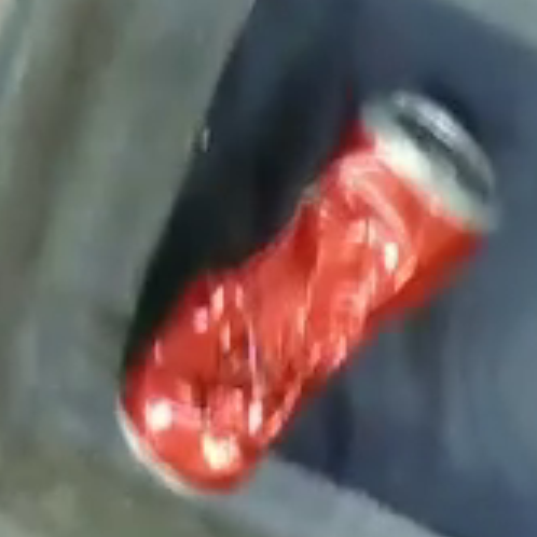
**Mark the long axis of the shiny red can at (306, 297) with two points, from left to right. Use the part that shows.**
(140, 457) and (472, 138)

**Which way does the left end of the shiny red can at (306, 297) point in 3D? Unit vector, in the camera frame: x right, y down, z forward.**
(-0.62, 0.62, 0.49)

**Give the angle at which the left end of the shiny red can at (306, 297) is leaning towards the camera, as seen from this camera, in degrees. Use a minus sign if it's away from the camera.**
-30

